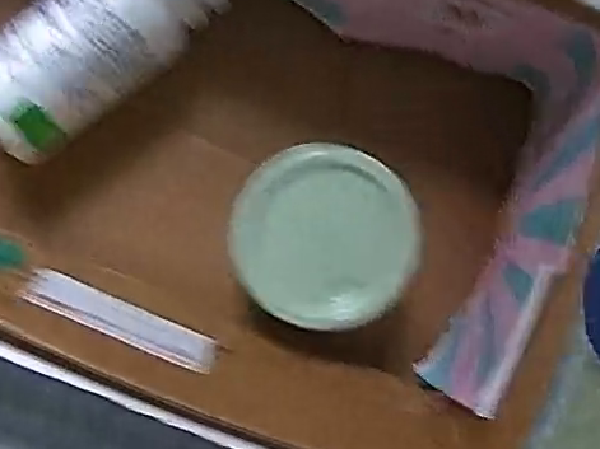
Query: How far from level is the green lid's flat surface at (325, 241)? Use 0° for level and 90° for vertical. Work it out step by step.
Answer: Normal (right, down, forward): x=0.04, y=0.01, z=-1.00
Up: x=0.07, y=0.03, z=-1.00
Result: 2 degrees
